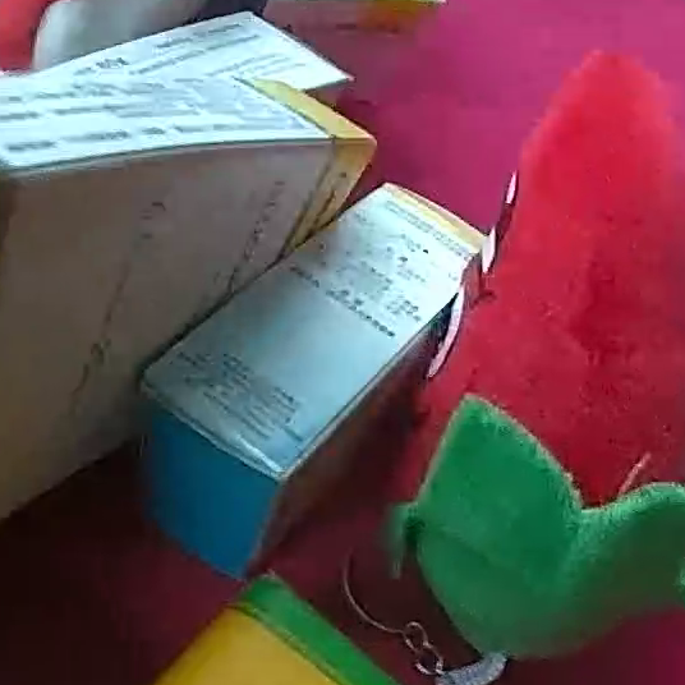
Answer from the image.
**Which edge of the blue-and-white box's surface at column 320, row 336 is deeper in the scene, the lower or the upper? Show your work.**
Normal (right, down, forward): [0.29, -0.63, -0.72]
Result: upper

